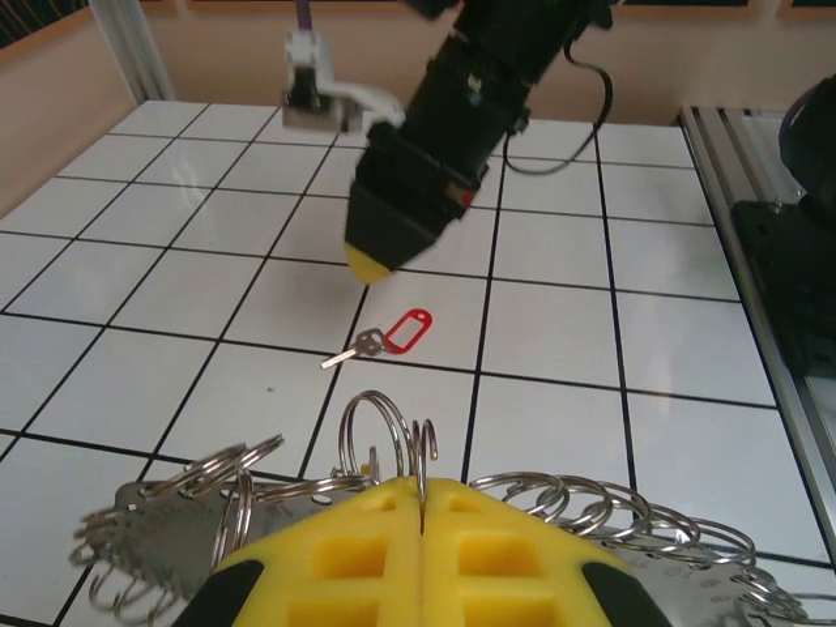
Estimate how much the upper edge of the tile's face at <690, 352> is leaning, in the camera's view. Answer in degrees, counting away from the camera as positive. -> 42
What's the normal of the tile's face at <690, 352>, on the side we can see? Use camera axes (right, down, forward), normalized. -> (-0.04, -0.69, -0.72)
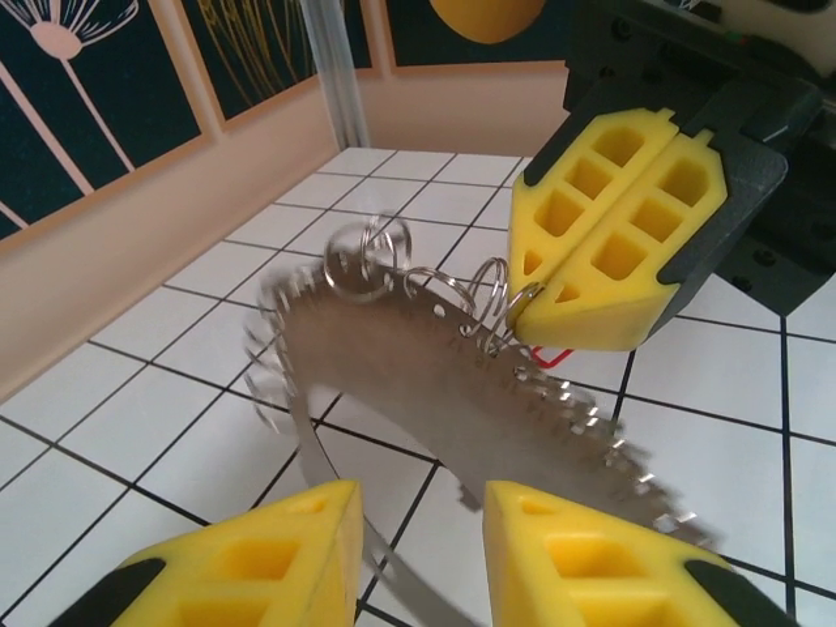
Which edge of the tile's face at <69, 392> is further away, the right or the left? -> The left edge
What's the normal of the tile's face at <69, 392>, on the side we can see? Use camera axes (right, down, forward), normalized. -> (-0.14, -0.77, -0.62)
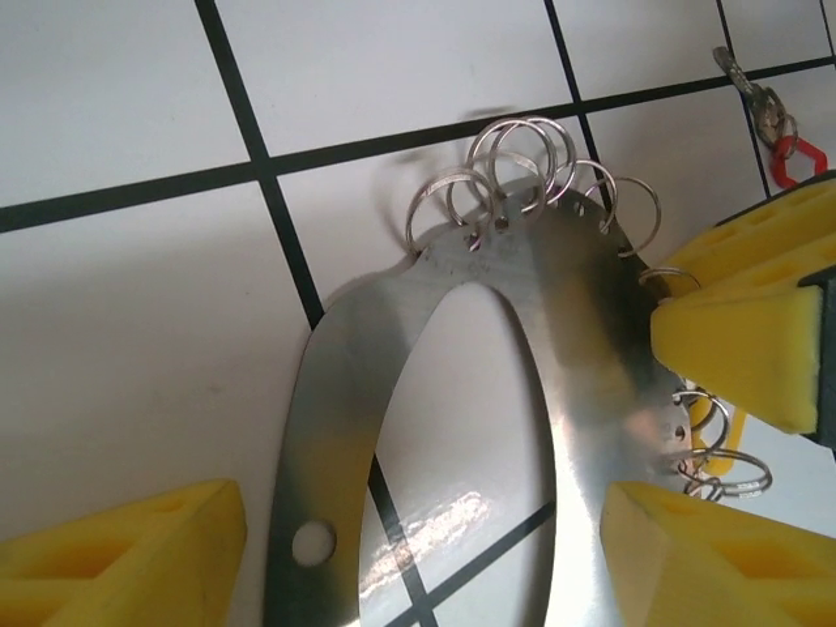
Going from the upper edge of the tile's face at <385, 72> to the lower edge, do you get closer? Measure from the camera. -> Yes
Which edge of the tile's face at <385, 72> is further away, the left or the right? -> The right edge
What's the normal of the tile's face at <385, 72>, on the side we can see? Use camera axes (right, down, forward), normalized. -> (0.52, -0.08, -0.85)
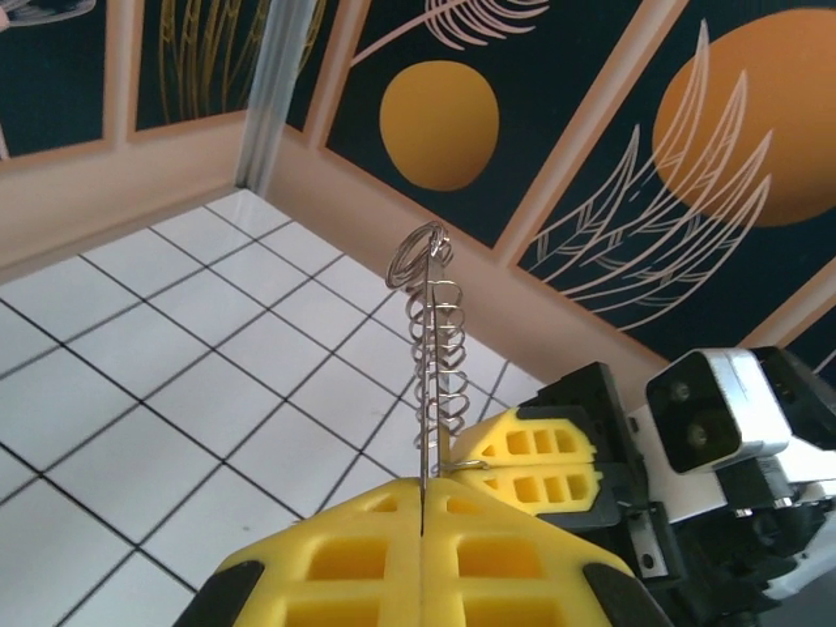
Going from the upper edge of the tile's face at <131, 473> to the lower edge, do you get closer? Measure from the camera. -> Yes
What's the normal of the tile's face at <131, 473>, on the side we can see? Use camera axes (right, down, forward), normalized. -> (0.40, -0.71, -0.59)
